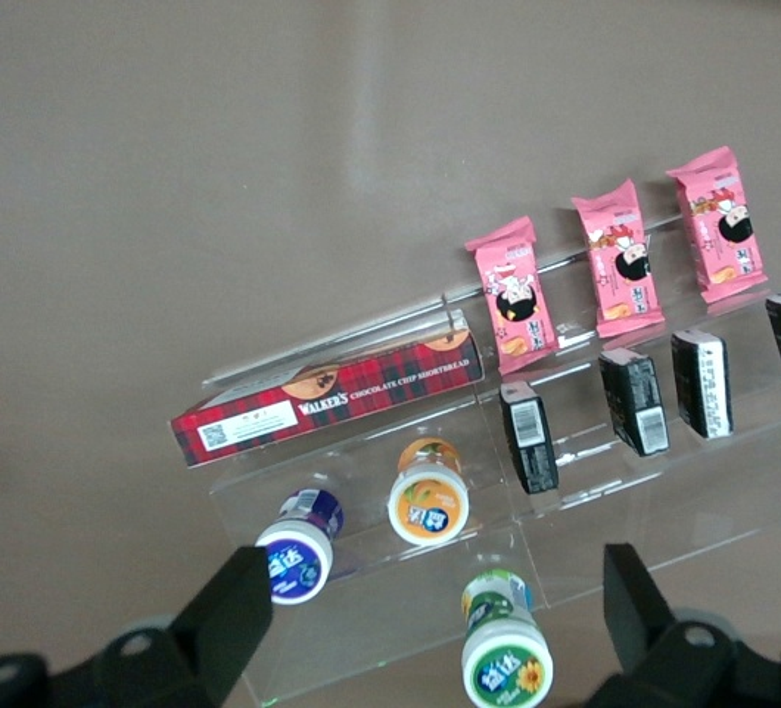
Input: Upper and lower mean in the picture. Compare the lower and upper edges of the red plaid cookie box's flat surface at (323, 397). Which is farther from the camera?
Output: Lower.
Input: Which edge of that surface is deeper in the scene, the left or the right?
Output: Left.
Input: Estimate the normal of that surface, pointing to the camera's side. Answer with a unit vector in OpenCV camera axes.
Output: x=-0.09, y=0.16, z=-0.98
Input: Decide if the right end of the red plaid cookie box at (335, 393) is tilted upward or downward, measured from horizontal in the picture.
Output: Up.
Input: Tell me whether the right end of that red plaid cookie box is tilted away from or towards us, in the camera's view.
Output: Towards.
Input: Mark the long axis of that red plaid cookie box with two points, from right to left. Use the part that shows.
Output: (478, 353) and (174, 438)
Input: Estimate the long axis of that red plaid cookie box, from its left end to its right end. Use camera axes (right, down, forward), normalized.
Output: x=0.95, y=-0.27, z=-0.15
